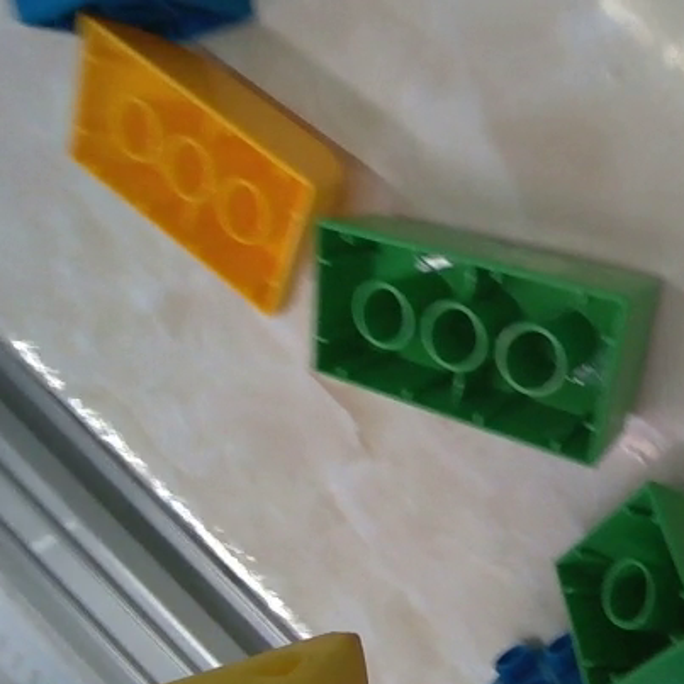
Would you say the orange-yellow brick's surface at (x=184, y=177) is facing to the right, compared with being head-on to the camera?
No.
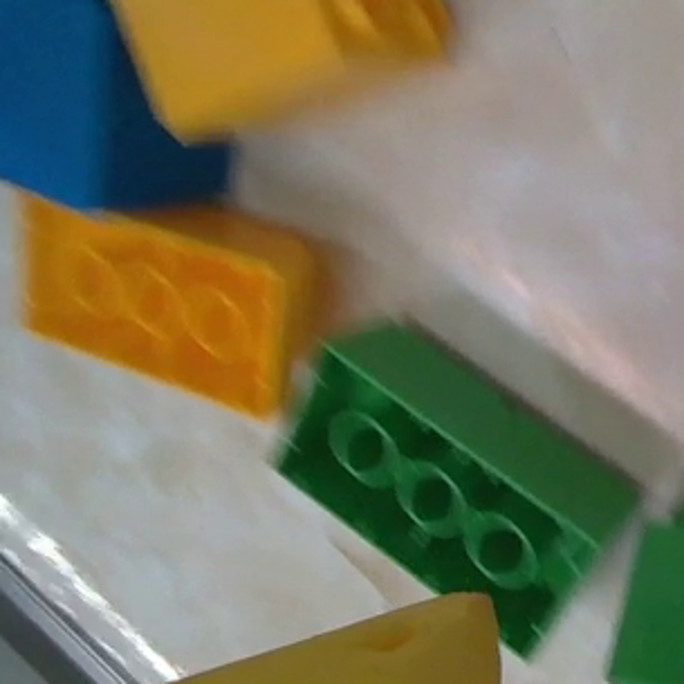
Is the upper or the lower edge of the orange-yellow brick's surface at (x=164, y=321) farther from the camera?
The lower edge.
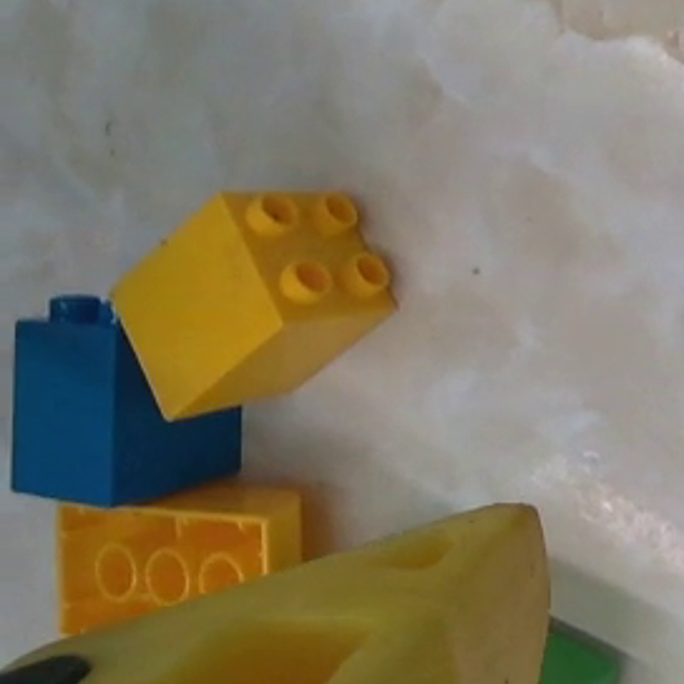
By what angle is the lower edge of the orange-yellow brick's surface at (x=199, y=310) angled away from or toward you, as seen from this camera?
7° away from me.
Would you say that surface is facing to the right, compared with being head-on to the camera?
No.
